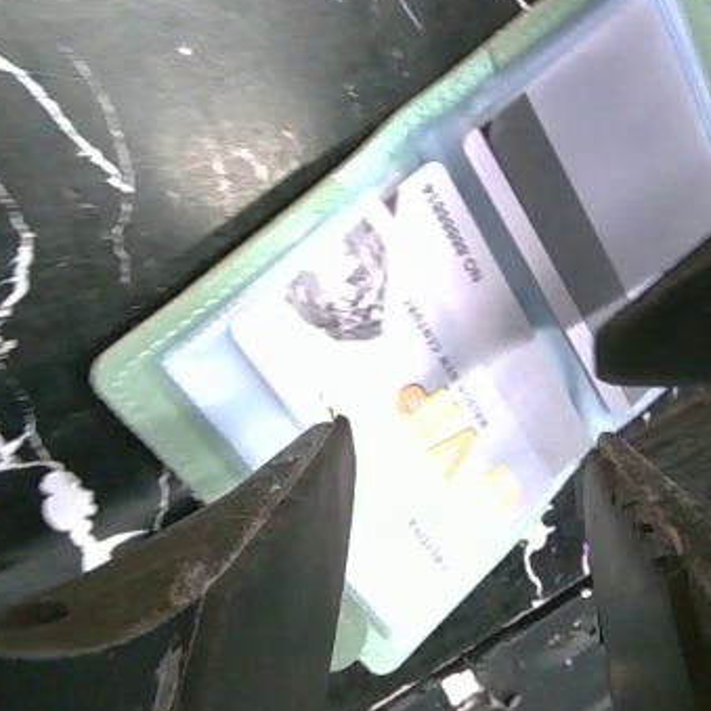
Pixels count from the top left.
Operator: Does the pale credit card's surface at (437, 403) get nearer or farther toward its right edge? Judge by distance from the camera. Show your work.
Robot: Normal (right, down, forward): [0.42, 0.30, -0.86]
Result: farther
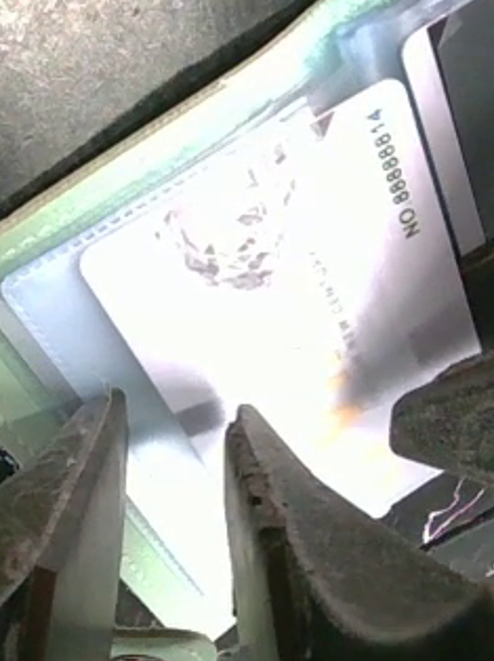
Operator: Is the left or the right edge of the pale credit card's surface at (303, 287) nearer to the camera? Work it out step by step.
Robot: Normal (right, down, forward): [0.38, 0.48, -0.79]
Result: left
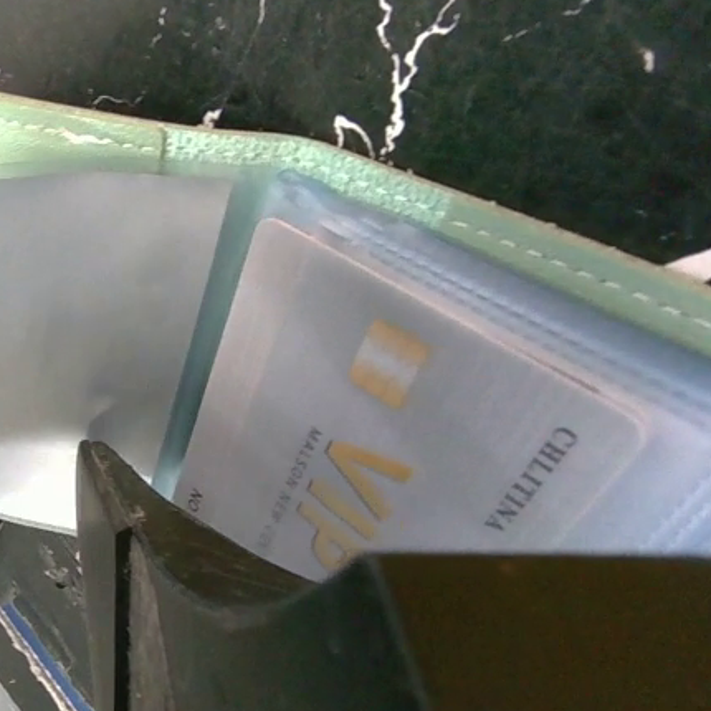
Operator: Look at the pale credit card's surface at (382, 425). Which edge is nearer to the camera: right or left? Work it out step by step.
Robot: Normal (right, down, forward): [-0.52, 0.28, -0.81]
Result: right
